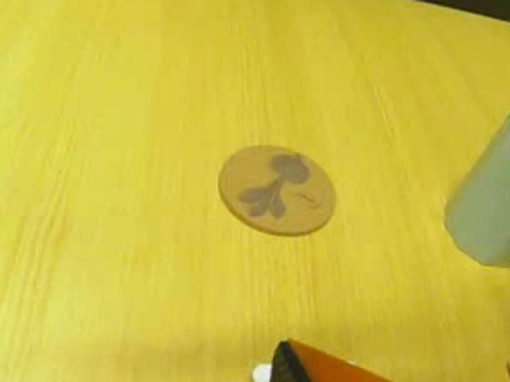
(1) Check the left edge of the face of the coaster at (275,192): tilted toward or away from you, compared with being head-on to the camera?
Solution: Toward
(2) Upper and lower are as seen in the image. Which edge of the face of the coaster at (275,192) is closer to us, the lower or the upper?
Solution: Lower
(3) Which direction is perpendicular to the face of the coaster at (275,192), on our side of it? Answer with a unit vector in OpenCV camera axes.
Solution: [0.25, -0.65, -0.72]
